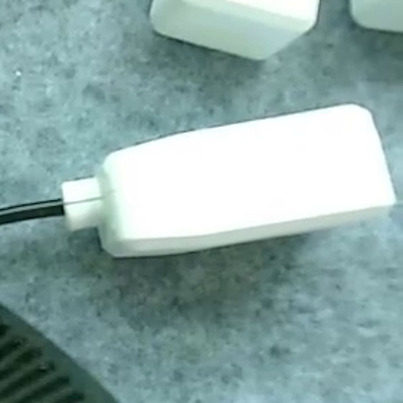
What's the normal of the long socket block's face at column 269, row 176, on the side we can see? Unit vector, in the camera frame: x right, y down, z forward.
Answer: x=0.29, y=-0.18, z=-0.94
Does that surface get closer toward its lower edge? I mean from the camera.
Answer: yes
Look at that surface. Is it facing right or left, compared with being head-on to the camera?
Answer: right
